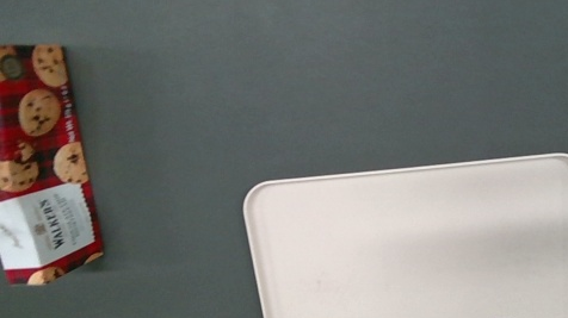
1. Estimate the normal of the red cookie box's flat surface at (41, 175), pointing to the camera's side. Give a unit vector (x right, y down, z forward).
x=0.92, y=-0.06, z=-0.40
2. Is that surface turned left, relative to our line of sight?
No
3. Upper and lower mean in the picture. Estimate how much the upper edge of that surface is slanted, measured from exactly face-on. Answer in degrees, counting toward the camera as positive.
-4
